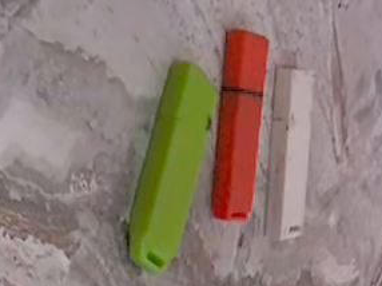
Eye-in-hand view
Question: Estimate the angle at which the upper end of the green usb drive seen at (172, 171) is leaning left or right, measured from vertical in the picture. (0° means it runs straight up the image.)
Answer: 14 degrees right

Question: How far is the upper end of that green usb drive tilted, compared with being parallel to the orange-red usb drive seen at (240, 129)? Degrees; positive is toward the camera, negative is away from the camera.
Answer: -17

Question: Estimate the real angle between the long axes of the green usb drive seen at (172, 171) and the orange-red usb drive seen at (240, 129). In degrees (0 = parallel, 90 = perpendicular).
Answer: 20 degrees

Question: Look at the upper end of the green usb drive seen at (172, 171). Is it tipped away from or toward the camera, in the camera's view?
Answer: away

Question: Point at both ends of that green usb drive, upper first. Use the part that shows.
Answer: (198, 67) and (146, 269)

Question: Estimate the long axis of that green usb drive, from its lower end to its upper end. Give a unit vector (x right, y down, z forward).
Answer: (0.28, -0.90, 0.32)

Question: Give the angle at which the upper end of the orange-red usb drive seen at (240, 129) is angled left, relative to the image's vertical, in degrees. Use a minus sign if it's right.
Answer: -6

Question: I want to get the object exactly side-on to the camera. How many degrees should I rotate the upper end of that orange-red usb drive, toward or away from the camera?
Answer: turn it 3 degrees toward the camera

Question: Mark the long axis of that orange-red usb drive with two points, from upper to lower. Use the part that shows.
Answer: (250, 30) and (230, 220)

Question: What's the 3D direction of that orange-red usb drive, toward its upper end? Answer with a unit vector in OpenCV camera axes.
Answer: (0.11, -0.99, 0.03)

